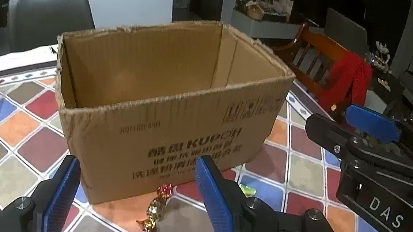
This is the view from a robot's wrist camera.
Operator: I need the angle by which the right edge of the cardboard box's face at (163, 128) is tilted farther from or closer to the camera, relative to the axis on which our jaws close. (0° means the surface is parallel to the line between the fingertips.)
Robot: farther by 14 deg
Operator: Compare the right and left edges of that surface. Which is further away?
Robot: right
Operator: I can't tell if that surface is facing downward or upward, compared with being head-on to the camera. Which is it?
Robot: down
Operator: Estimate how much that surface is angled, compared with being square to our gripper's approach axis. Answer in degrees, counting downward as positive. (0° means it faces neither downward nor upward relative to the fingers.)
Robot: 25
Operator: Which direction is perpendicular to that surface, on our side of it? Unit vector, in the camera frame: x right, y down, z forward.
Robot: [0.45, 0.67, -0.59]
